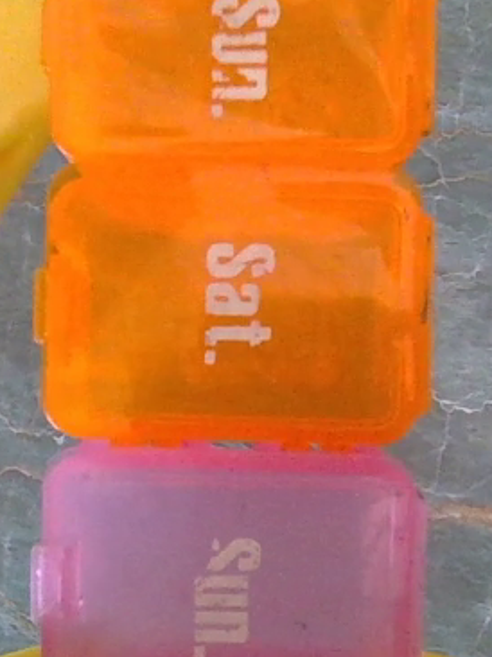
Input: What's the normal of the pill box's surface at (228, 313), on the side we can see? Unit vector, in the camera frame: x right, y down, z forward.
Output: (-0.06, -0.13, -0.99)
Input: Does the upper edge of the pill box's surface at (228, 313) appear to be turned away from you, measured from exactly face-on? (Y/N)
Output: Y
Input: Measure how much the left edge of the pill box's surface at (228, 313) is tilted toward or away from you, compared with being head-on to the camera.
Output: away by 5°
